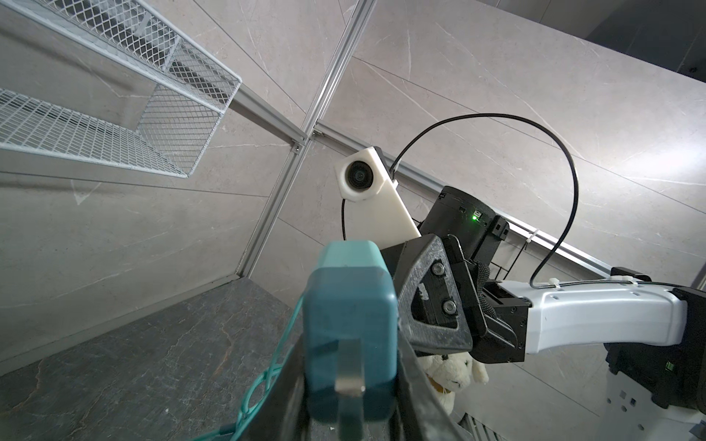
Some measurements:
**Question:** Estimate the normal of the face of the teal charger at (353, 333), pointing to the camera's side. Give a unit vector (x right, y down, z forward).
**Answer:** [-0.01, 0.17, -0.99]

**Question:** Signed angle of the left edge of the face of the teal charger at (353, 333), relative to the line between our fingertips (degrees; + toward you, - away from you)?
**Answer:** -1

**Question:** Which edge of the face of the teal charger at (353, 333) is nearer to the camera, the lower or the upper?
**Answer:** upper

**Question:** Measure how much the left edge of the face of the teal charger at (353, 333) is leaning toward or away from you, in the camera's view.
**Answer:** away by 1 deg

